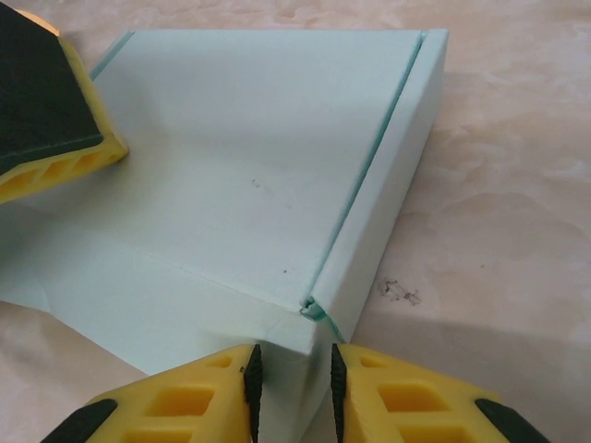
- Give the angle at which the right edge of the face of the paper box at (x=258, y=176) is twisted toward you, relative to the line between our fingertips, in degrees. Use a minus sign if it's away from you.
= 15
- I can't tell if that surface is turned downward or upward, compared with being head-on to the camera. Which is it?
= Up
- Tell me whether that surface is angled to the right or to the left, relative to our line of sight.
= Left
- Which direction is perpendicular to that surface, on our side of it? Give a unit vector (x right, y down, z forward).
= x=-0.26, y=-0.47, z=-0.84
